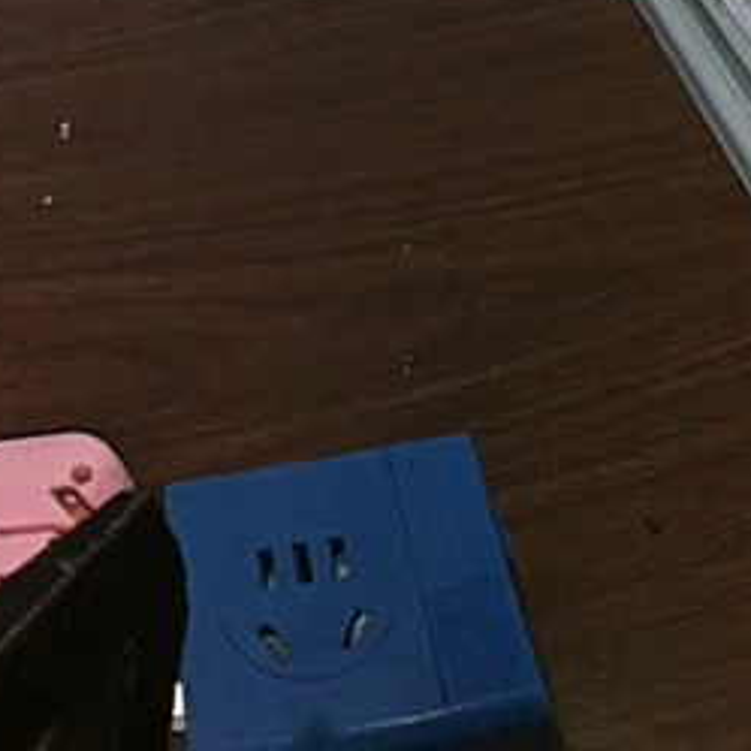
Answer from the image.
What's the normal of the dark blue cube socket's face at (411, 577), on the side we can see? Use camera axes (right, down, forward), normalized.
[-0.14, -0.58, -0.80]
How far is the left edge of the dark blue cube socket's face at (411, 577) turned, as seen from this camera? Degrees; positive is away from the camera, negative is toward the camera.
8
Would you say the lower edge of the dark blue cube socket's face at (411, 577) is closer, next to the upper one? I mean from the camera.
Yes.
